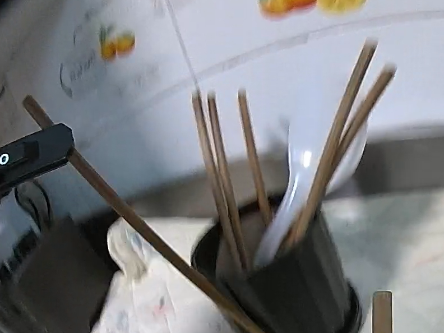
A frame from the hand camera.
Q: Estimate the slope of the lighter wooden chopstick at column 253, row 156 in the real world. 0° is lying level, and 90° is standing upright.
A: 47°
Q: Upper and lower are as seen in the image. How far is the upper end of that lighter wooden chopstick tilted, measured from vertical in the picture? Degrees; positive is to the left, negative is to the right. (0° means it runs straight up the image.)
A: 12
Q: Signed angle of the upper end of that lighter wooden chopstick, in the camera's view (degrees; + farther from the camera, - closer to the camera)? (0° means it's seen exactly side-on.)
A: 26
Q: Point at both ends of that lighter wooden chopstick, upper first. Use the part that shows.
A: column 240, row 89 and column 268, row 224
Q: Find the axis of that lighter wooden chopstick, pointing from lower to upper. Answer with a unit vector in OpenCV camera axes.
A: x=-0.19, y=-0.89, z=0.42
